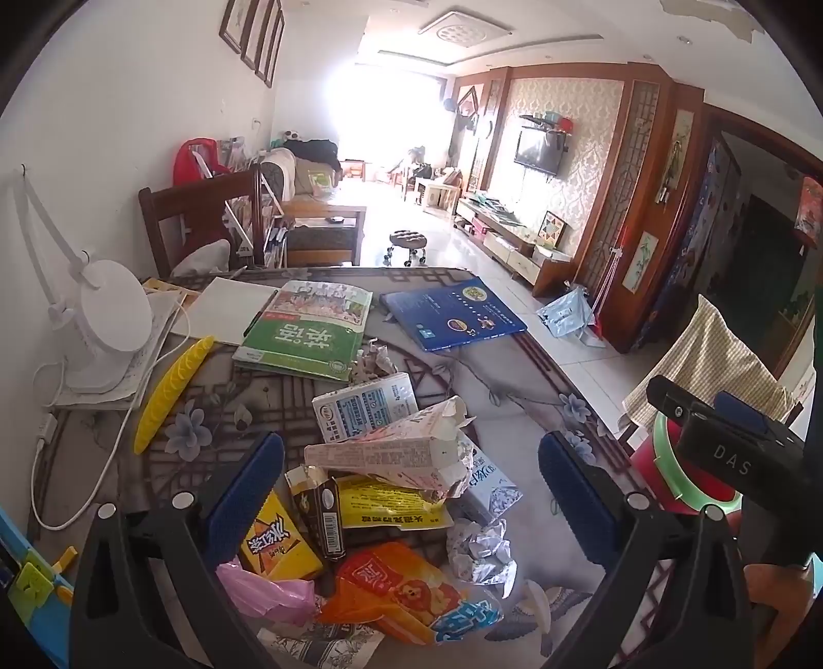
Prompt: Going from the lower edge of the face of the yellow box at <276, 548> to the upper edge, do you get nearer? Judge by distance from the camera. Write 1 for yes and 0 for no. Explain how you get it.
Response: Normal (right, down, forward): [0.41, -0.75, -0.52]
Result: 0

